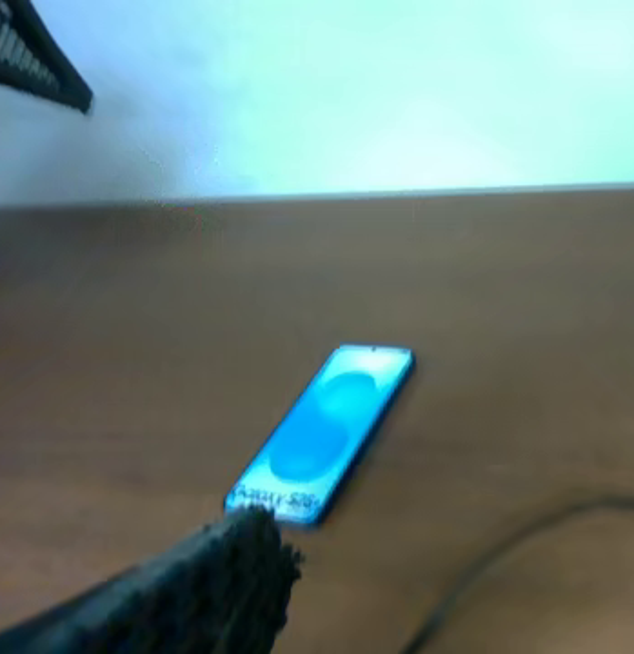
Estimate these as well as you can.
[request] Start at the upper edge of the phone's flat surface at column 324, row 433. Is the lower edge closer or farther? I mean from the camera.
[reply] closer
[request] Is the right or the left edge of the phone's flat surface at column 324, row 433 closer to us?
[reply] right
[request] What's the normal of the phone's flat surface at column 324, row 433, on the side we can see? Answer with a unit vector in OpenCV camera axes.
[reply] (-0.35, -0.76, -0.54)
